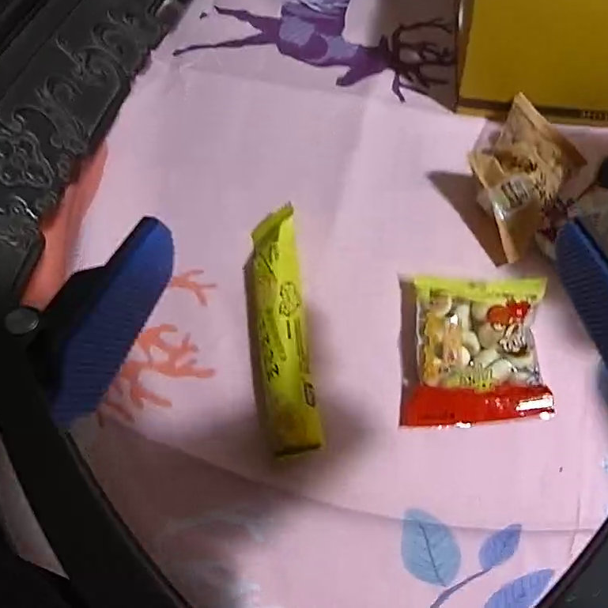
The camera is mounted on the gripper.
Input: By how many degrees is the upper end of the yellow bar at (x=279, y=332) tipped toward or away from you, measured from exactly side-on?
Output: away from me by 19 deg
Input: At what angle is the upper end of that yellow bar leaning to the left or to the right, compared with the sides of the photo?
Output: to the left by 6 deg
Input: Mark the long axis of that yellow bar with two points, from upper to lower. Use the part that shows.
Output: (x=269, y=204) and (x=294, y=457)
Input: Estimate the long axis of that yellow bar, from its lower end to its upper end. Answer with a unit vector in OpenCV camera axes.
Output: (-0.10, -0.93, 0.35)
